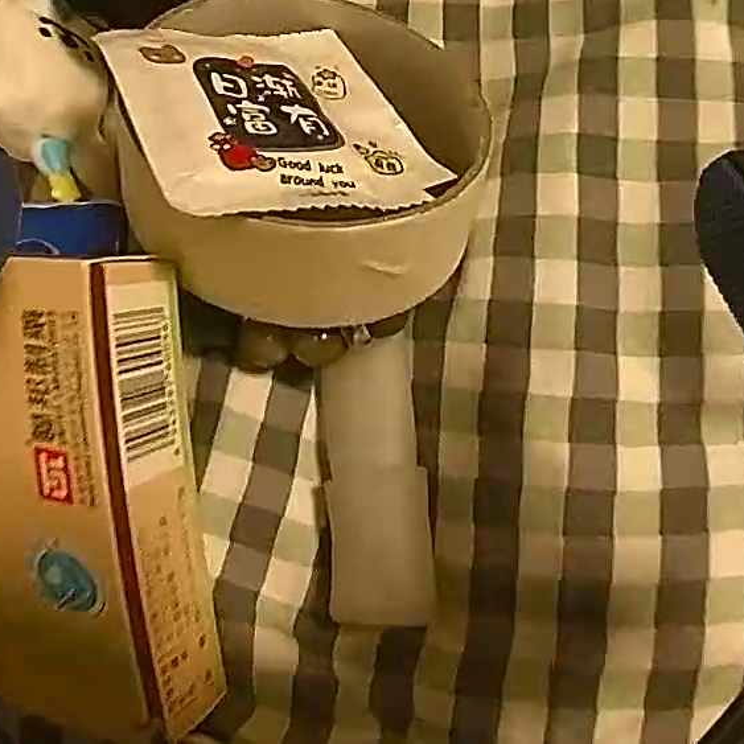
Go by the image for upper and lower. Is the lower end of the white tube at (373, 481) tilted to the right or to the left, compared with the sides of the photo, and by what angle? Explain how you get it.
Ends: lower (393, 628); upper (355, 332)
Result: to the right by 7 degrees

